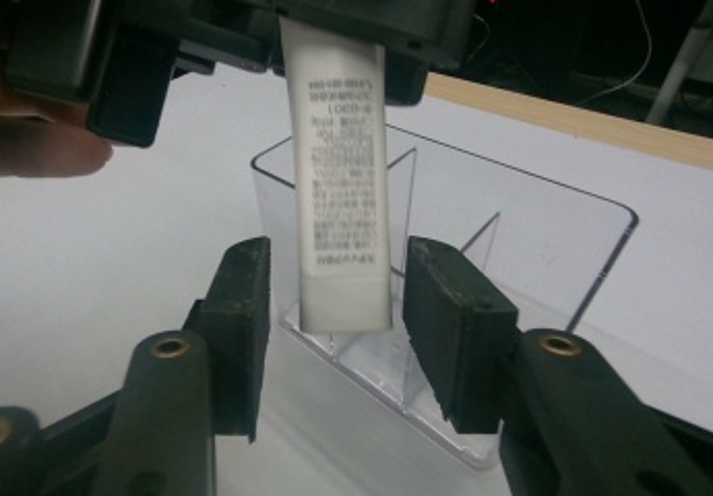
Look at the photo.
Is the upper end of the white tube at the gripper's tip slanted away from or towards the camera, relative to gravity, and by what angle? 36 deg away from the camera
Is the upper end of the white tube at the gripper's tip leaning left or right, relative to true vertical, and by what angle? 1 deg left
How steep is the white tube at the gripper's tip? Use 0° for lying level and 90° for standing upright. 54 deg
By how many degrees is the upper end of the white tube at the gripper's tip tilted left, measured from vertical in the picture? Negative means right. 2
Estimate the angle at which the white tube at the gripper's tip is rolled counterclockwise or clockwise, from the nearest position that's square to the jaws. 3 deg counterclockwise
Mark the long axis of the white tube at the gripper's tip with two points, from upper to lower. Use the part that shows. <337, 13> and <347, 331>
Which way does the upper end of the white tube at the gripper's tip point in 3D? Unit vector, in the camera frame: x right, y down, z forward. x=-0.03, y=-0.99, z=-0.11
